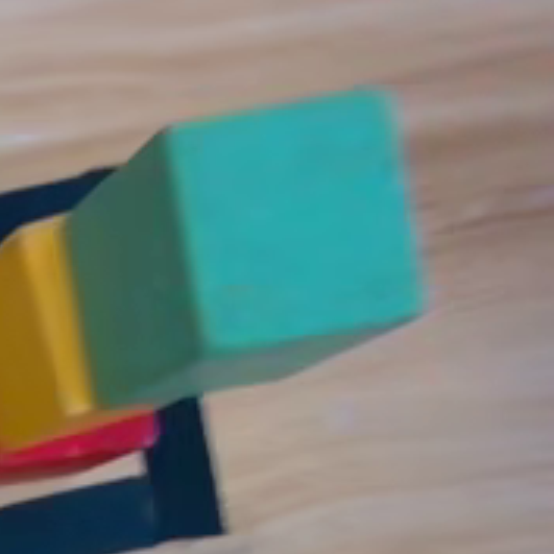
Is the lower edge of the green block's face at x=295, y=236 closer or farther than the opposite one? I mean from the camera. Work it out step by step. Normal (right, down, forward): x=0.52, y=-0.27, z=-0.81
Result: Closer.
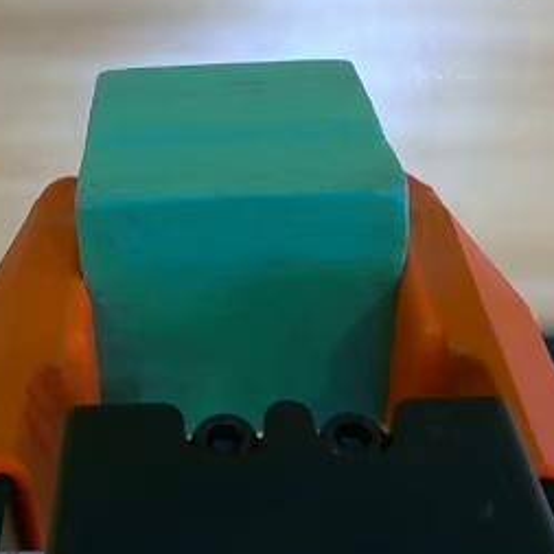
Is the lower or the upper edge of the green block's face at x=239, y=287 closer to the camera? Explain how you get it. Normal (right, down, forward): x=0.09, y=0.56, z=-0.82
Result: Upper.
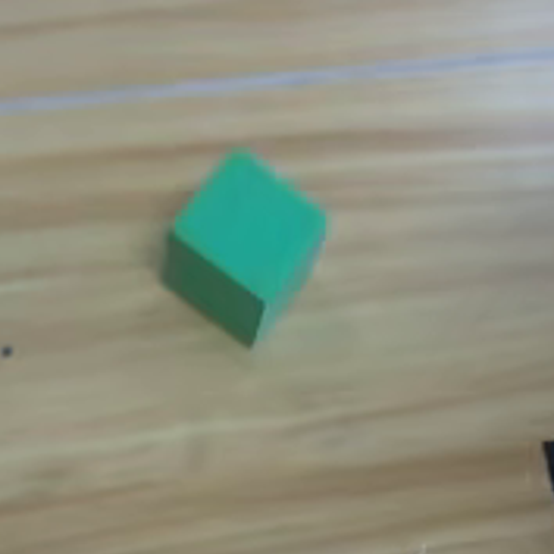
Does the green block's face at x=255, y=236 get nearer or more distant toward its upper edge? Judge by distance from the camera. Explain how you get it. Normal (right, down, forward): x=0.15, y=-0.43, z=-0.89
Result: More distant.
